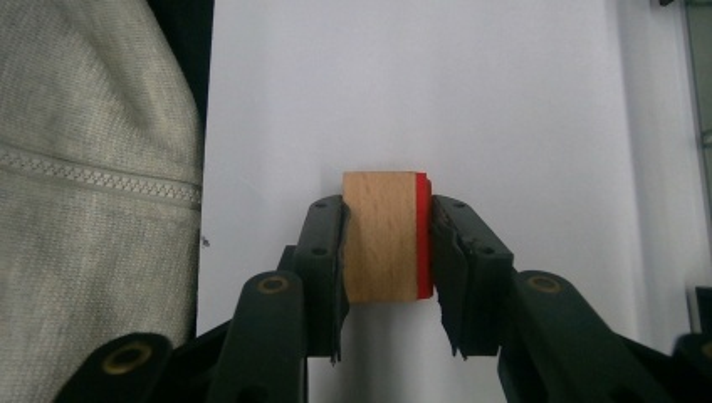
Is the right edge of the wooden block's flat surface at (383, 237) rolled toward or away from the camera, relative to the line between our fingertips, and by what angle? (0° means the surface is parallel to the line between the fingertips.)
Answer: 4° toward.
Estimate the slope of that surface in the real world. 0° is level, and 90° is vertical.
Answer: 7°.
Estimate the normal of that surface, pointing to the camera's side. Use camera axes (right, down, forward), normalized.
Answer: x=-0.06, y=0.02, z=-1.00
